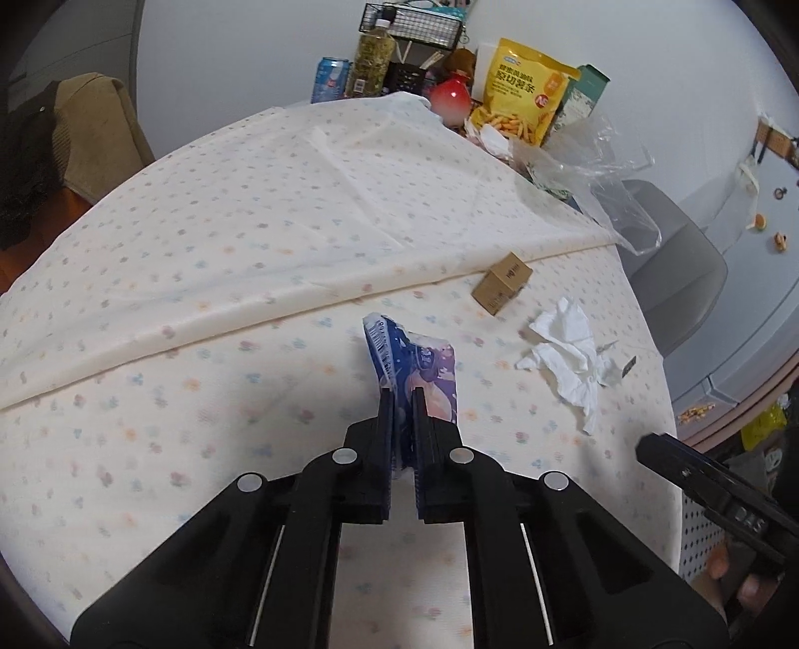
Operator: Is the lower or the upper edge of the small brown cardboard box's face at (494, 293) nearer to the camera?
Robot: Upper.
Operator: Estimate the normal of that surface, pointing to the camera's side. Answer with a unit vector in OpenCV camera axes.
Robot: (-0.65, 0.45, -0.61)
